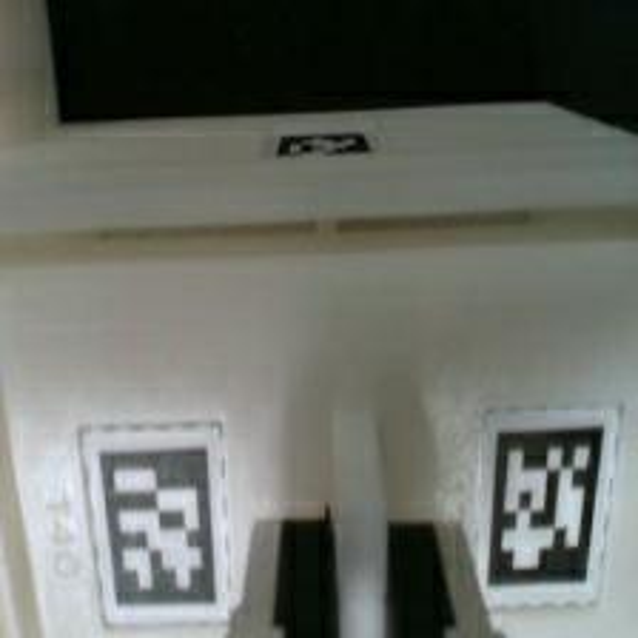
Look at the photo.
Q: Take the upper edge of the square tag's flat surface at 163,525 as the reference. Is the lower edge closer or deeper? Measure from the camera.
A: Deeper.
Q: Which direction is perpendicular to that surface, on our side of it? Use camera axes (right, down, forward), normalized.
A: [-0.02, 0.34, -0.94]
